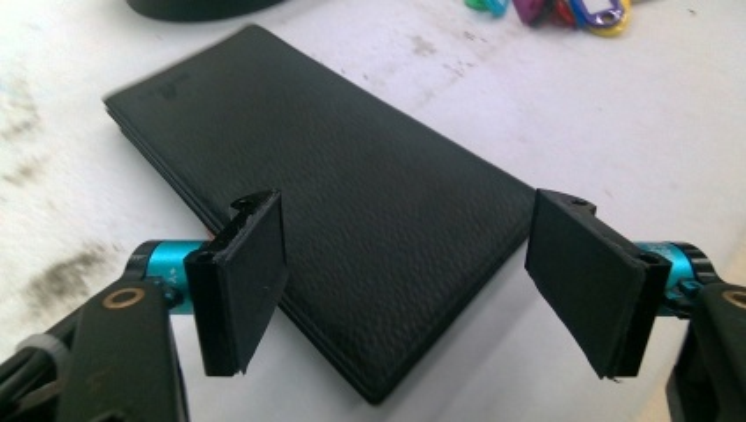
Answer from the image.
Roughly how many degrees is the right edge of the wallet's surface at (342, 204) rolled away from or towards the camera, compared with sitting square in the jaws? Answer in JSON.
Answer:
{"direction": "none", "degrees": 0}
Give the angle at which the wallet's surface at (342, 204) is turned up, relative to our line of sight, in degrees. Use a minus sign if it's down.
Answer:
34
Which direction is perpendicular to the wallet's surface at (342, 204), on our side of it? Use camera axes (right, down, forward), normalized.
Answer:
x=-0.01, y=-0.55, z=-0.84
